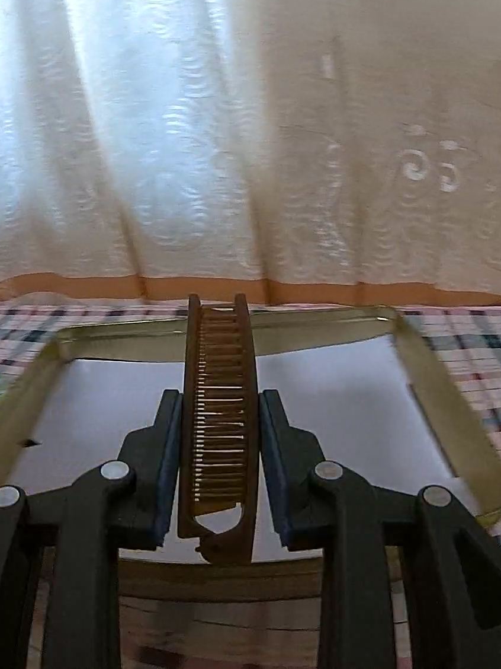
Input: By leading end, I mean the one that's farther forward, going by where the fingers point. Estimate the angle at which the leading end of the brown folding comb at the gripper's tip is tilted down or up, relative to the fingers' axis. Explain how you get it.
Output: Ends: upper 224,294; lower 210,563
Axis, lower to upper (right, down, forward): x=0.00, y=-0.85, z=0.53
Fingers: x=-0.09, y=-0.33, z=0.94
Result: up by 39 deg
